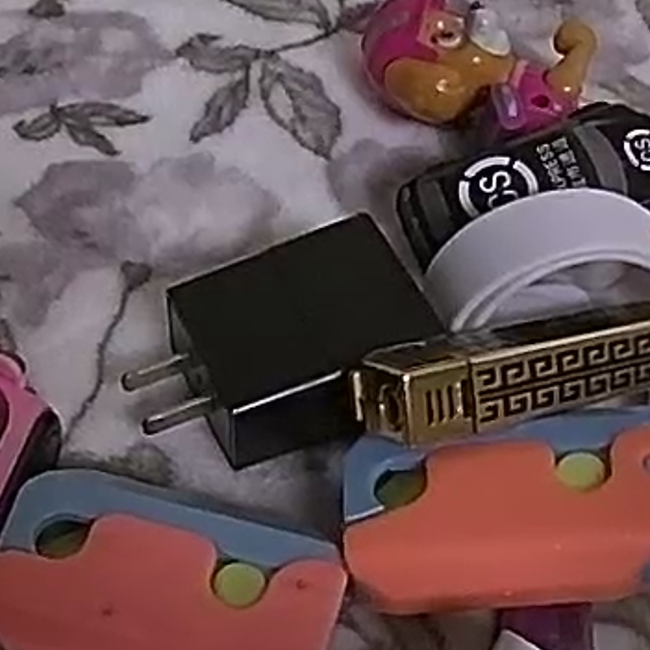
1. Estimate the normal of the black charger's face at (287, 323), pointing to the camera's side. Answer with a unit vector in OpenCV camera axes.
[0.00, -0.58, -0.82]
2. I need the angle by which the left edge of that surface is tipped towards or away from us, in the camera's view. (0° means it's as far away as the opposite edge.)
2 degrees away
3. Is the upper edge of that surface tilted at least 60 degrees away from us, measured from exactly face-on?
nope
